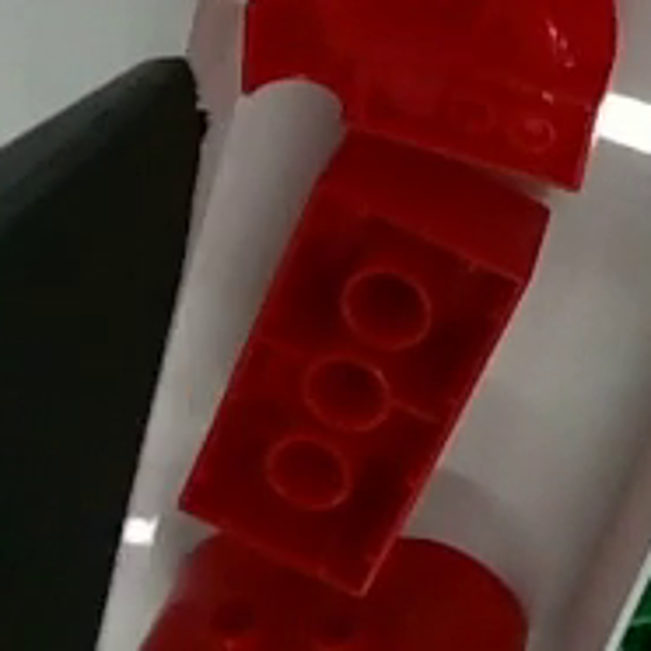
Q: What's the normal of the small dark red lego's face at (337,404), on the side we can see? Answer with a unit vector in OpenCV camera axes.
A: x=-0.28, y=0.53, z=-0.80
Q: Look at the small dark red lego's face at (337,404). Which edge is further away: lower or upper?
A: The lower edge
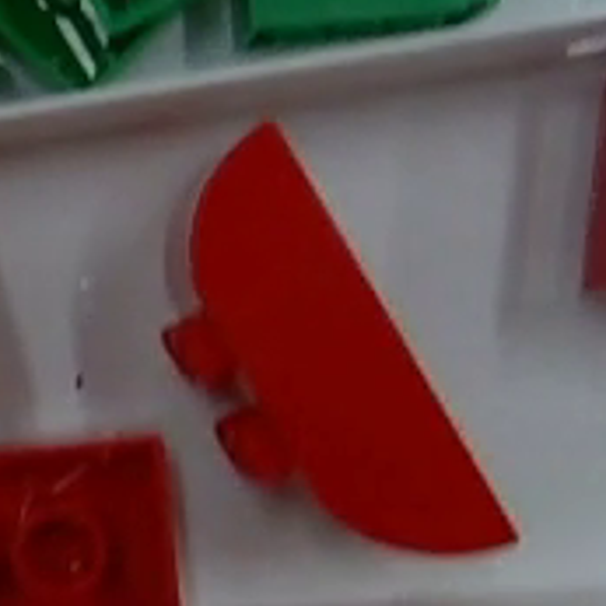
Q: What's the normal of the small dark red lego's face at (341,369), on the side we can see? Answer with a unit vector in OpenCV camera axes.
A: x=0.20, y=-0.01, z=-0.98
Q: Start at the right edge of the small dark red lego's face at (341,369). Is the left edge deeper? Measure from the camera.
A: No
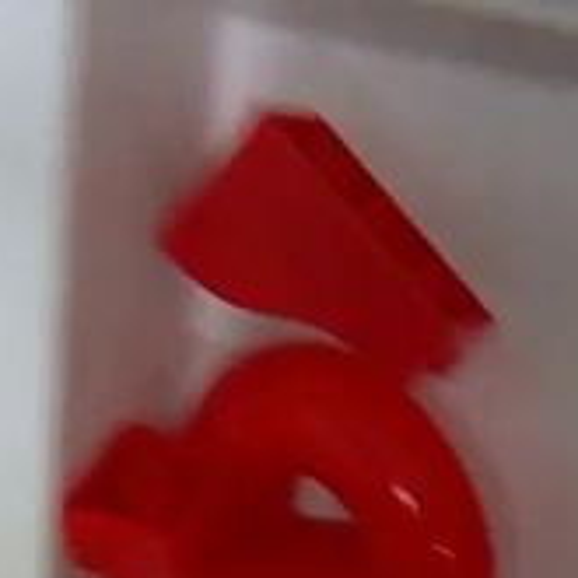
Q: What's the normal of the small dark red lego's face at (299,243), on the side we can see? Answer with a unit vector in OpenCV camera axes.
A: x=-0.36, y=0.10, z=-0.93
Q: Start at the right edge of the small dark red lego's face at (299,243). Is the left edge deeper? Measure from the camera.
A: Yes
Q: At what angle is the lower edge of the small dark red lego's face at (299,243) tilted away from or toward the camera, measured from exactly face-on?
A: Away from the camera by 4°
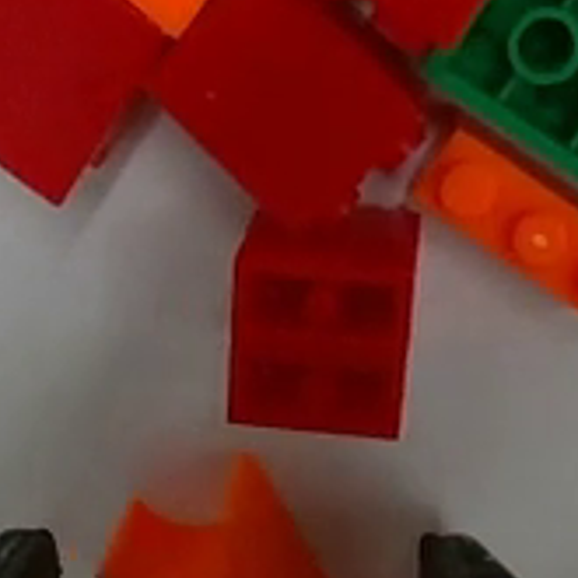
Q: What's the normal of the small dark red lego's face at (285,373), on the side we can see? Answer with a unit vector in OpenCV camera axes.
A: x=-0.04, y=0.24, z=-0.97
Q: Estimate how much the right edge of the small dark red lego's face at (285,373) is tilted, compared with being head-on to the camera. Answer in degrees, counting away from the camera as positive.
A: -2
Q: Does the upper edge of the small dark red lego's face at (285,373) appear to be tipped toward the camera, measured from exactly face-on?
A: Yes
